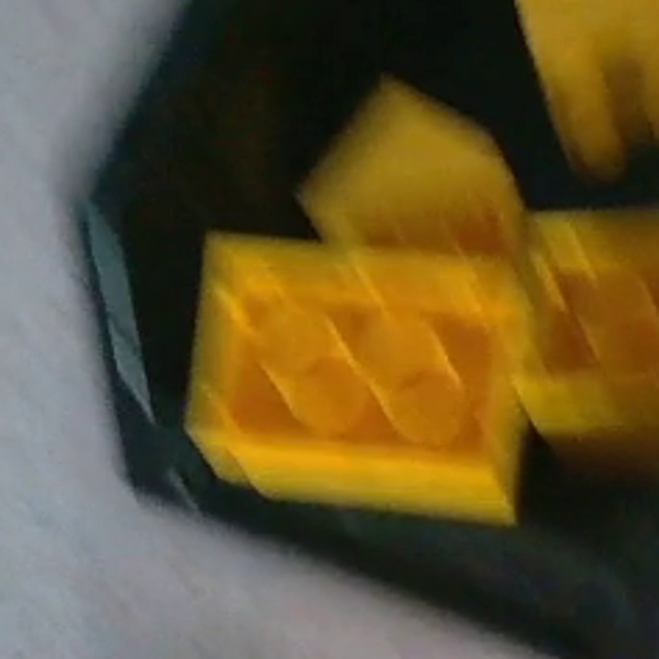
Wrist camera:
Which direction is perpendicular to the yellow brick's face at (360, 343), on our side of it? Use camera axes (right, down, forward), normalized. x=-0.28, y=-0.37, z=-0.89
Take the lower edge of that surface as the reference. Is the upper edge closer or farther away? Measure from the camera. farther away
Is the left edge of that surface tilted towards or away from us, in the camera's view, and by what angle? 16 deg away
